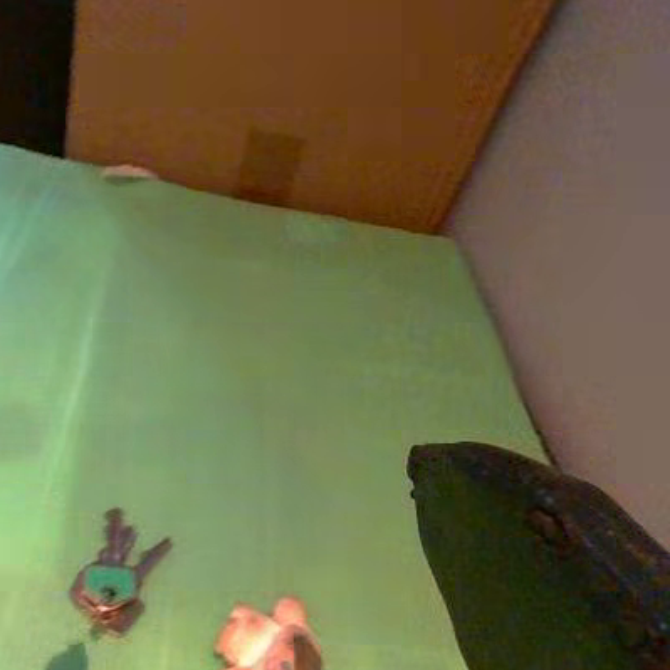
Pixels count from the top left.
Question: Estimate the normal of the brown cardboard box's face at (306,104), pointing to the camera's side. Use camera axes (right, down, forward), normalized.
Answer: x=0.13, y=0.60, z=-0.79

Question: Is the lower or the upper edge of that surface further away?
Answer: Lower.

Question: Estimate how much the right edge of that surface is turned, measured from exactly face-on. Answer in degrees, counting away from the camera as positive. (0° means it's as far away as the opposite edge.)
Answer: 7

